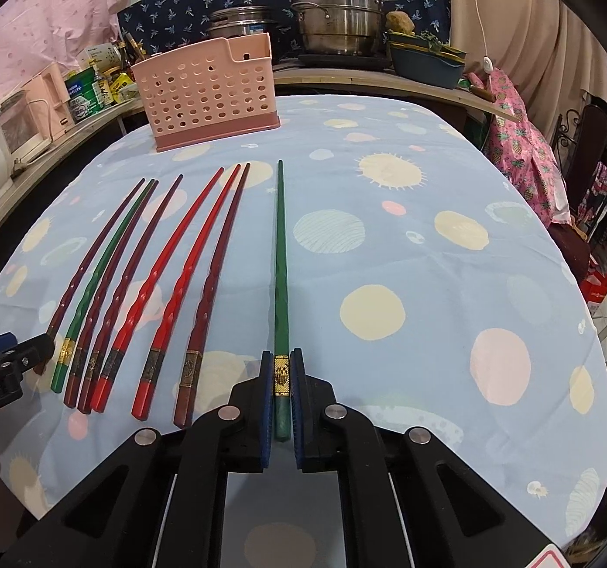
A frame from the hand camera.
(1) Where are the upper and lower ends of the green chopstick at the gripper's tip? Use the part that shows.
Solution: (280, 160) and (282, 441)
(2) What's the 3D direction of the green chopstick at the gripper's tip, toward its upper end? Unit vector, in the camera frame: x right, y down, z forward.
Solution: (-0.06, -0.75, 0.66)
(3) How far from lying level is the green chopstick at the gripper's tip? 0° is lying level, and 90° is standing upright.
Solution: 3°.
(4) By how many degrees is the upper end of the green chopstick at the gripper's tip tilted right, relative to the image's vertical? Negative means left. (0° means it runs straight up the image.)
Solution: 0
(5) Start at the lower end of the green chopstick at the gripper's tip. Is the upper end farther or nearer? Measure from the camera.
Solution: Farther.
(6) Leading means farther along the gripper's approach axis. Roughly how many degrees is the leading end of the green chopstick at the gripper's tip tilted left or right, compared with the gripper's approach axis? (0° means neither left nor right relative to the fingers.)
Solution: 1° left.
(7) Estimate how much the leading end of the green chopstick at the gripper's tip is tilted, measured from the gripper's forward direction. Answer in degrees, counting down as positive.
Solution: -36
